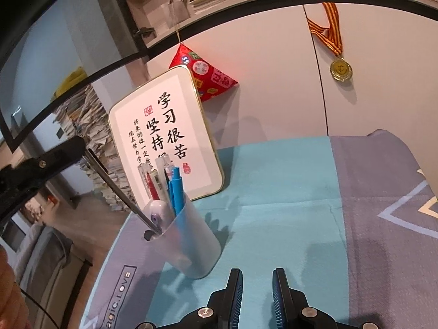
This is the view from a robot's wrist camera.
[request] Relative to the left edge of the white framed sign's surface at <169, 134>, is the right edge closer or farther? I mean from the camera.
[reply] closer
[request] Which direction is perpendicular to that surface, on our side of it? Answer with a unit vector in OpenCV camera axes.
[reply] x=-0.23, y=0.16, z=-0.96
